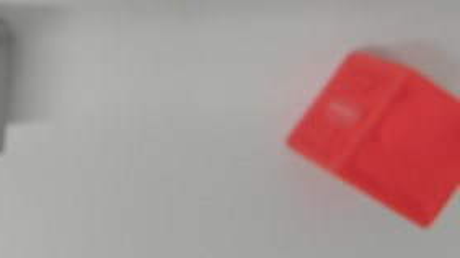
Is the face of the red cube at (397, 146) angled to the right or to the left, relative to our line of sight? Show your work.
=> Normal (right, down, forward): [0.32, 0.20, -0.93]
Result: right
